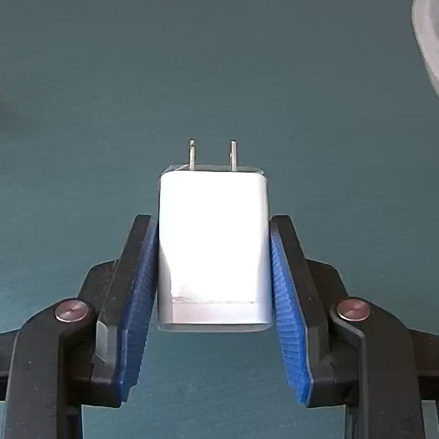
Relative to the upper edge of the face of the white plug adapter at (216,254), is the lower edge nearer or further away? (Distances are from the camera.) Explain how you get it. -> Normal (right, down, forward): x=0.09, y=-0.27, z=-0.96
Result: nearer
